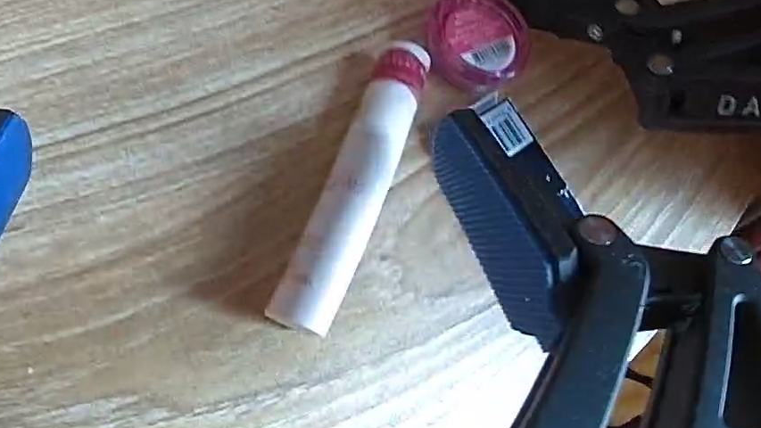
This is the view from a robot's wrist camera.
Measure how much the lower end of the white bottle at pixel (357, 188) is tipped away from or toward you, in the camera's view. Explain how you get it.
Ends: lower (293, 328); upper (412, 43)
Axis, upper to lower (right, down, forward): [-0.33, 0.90, -0.29]
Result: toward by 20 degrees
